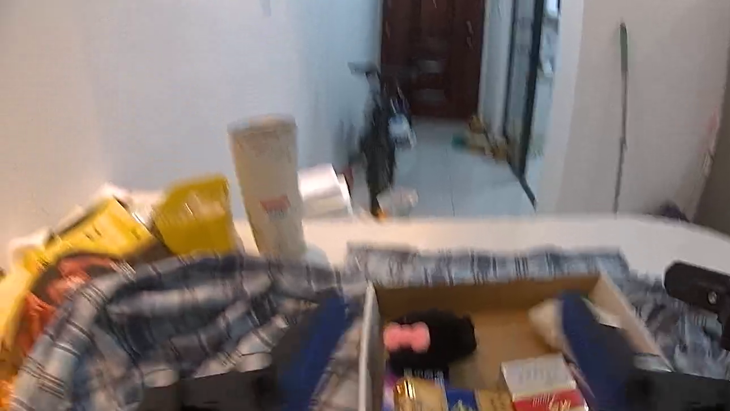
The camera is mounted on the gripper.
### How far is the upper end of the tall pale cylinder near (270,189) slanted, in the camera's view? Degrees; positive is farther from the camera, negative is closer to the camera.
-22

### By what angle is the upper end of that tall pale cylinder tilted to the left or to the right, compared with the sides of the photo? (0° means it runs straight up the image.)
left by 10°

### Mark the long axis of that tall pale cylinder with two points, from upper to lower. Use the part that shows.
(260,118) and (284,260)

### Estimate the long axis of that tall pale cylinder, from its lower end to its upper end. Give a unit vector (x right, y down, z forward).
[-0.07, -0.90, -0.44]

